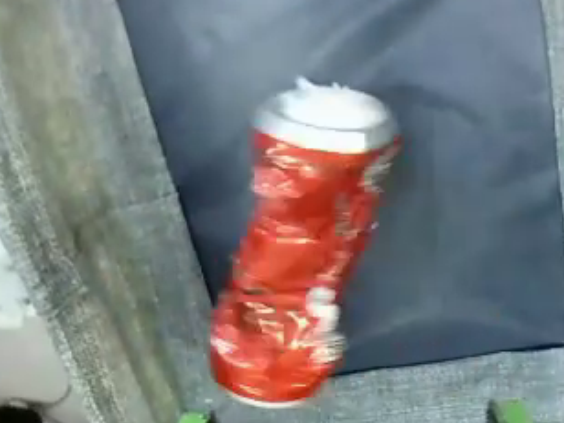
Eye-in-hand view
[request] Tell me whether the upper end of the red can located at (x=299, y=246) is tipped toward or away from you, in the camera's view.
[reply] toward me
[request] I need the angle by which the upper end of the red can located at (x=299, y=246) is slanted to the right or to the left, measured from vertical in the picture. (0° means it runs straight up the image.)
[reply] to the right by 14°
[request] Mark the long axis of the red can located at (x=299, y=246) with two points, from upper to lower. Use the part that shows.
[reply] (x=338, y=86) and (x=261, y=406)
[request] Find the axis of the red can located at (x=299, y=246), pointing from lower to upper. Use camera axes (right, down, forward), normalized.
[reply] x=0.20, y=-0.90, z=-0.39
